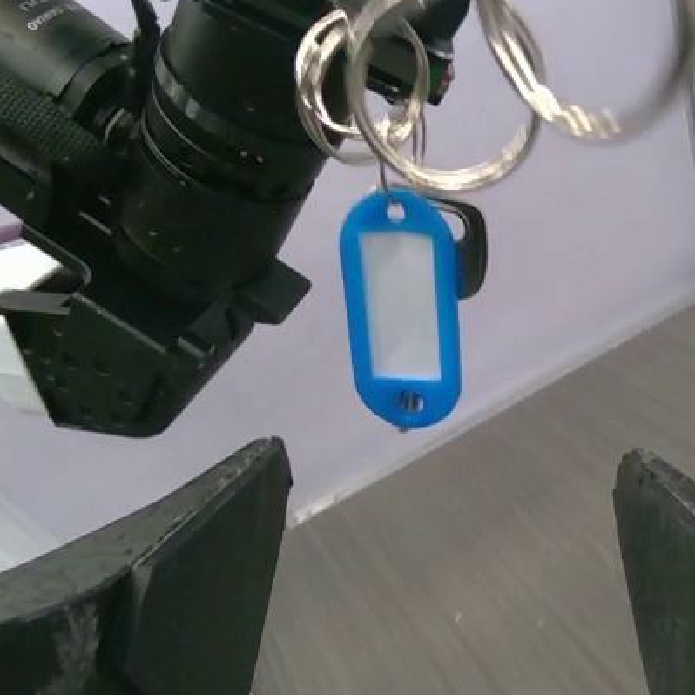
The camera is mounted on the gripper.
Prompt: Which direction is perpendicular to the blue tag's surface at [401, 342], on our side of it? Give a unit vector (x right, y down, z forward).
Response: (-0.20, 0.48, -0.86)

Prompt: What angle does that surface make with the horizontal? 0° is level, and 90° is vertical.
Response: 88 deg

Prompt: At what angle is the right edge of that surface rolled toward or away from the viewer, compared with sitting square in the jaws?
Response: 4 deg toward

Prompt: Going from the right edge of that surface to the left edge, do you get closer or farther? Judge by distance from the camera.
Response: Farther

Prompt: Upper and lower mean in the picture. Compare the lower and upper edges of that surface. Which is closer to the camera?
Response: Upper

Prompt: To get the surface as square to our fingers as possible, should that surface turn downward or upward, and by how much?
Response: Turn it 20 deg down

